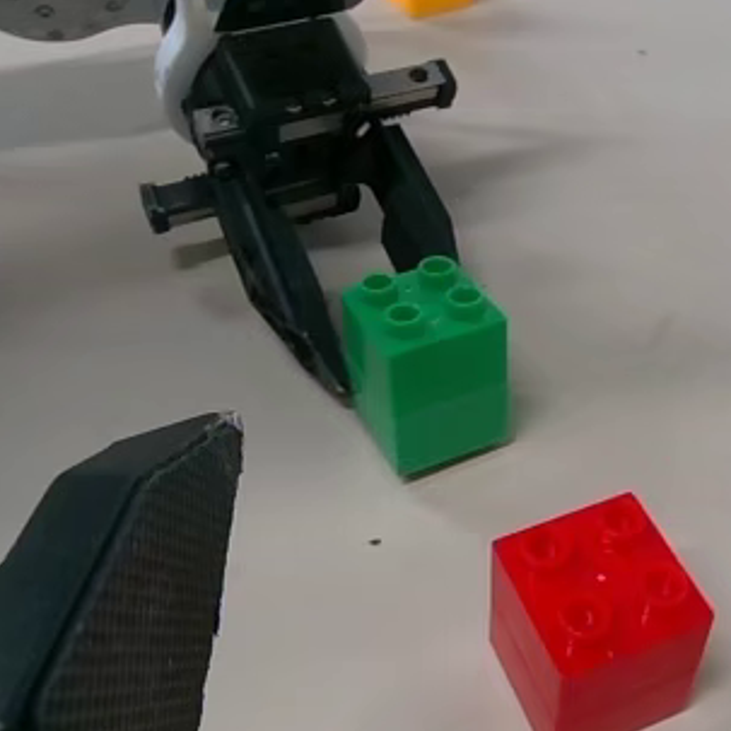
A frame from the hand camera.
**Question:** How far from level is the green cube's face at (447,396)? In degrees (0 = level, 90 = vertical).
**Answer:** 87 degrees

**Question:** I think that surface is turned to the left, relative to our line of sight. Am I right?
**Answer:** no

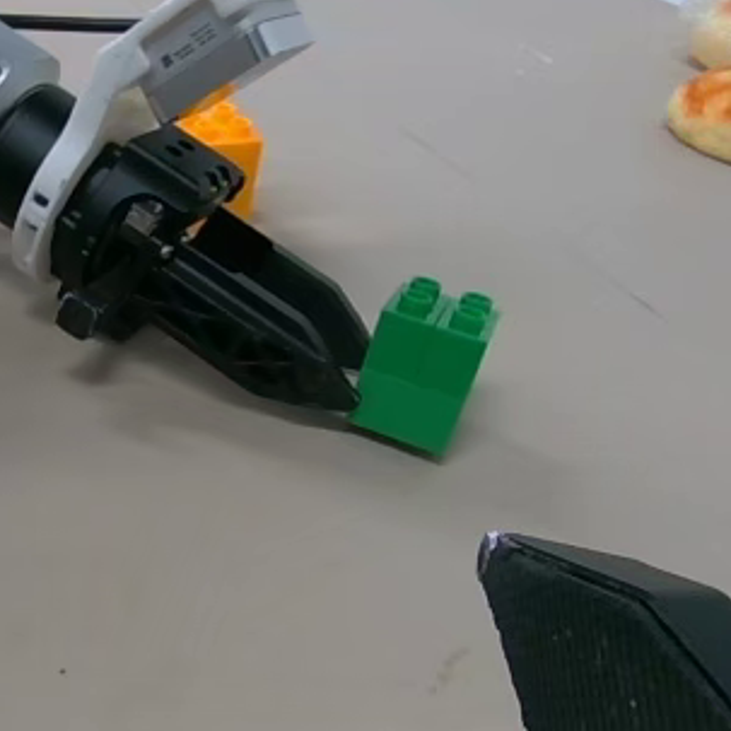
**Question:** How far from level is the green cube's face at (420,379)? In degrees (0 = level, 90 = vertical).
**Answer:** 84 degrees

